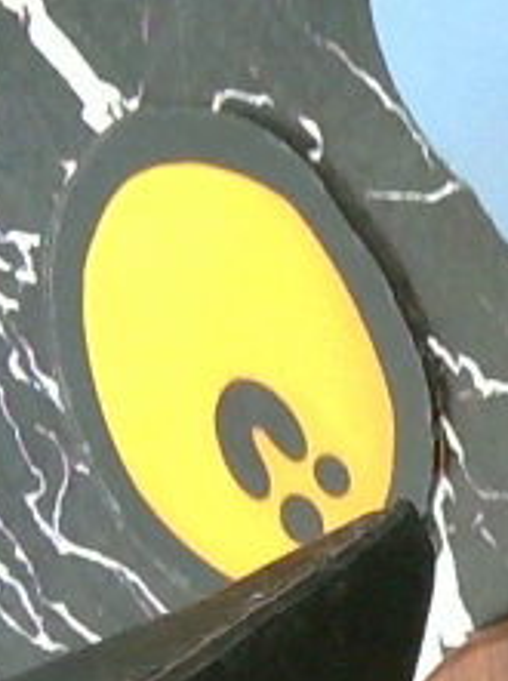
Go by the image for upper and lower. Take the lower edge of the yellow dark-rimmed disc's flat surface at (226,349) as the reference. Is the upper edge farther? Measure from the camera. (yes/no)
No.
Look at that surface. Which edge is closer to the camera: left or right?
Right.
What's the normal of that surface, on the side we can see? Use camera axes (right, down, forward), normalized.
(-0.69, 0.24, -0.68)
